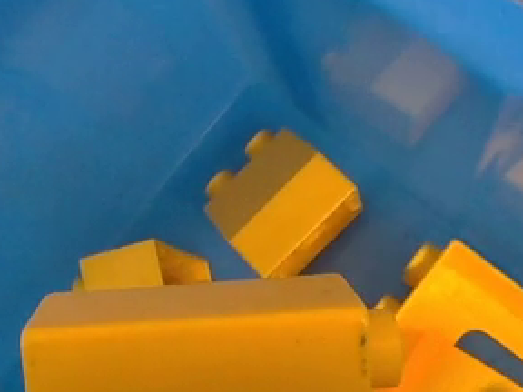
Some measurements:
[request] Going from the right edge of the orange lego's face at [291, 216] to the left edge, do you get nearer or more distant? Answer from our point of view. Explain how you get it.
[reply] Normal (right, down, forward): x=-0.22, y=-0.21, z=-0.95
Result: More distant
